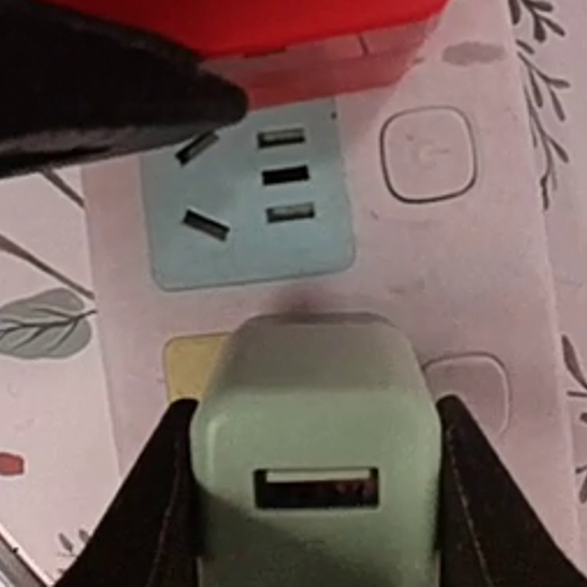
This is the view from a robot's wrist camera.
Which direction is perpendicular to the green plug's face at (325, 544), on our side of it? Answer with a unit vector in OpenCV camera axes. (-0.03, 0.15, -0.99)
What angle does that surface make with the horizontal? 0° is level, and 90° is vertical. 4°
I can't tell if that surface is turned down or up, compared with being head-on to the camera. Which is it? Down
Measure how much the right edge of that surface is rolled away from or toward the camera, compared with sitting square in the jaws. 0°
